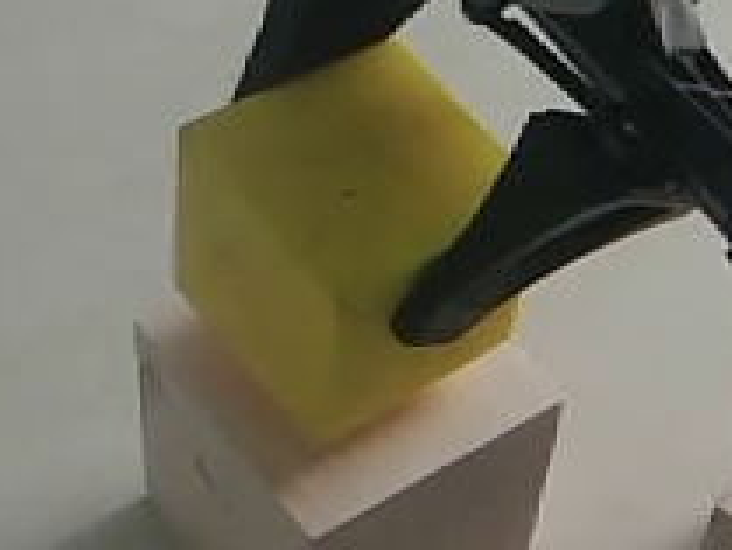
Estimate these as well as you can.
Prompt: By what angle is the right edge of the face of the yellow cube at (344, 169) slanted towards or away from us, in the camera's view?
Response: 7 deg away

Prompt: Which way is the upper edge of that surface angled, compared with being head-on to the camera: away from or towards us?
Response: away

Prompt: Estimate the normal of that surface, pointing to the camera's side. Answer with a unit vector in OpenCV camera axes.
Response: [0.11, -0.53, -0.84]

